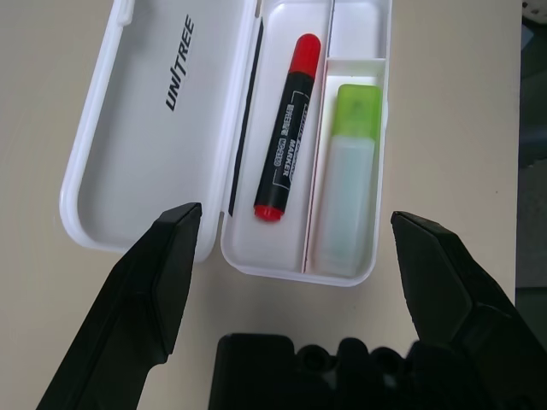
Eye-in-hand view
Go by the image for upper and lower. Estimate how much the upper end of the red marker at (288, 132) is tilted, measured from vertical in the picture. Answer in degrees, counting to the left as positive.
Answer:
-13
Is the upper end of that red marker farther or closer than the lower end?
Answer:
farther
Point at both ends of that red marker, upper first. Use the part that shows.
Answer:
(311, 34) and (267, 221)
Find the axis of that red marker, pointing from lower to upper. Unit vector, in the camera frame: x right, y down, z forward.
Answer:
x=0.22, y=-0.95, z=0.23
